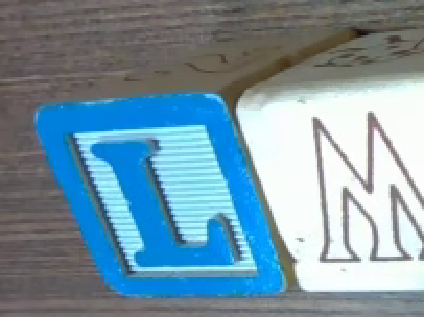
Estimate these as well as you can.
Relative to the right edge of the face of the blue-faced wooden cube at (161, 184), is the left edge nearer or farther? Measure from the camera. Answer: farther
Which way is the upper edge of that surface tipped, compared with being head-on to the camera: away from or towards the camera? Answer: towards
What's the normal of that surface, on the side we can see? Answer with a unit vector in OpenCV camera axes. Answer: (-0.63, 0.42, -0.66)
